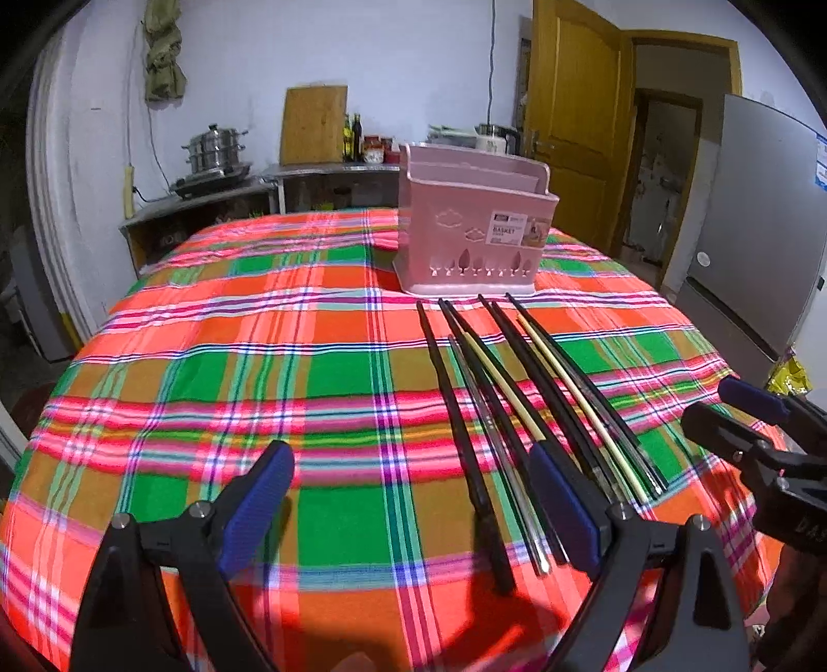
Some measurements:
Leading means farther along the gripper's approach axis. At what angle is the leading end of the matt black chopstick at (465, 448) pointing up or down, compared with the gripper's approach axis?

25° up

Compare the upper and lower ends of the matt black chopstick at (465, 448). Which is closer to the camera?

lower

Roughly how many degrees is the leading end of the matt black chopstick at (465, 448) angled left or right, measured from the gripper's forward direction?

9° left

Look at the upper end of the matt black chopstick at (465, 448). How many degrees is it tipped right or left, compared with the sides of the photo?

17° left

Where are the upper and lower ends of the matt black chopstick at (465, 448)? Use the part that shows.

(417, 301) and (507, 594)

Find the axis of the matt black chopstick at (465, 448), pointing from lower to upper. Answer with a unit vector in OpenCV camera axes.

(-0.16, -0.59, 0.79)

